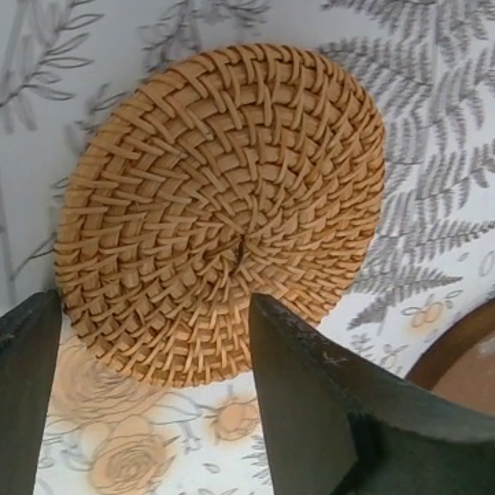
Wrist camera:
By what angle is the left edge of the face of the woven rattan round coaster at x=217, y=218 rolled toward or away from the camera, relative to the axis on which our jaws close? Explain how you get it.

Normal (right, down, forward): (0.47, 0.42, -0.78)
Line between the fingertips: (0.99, 0.00, 0.15)
Result: 20 degrees toward the camera

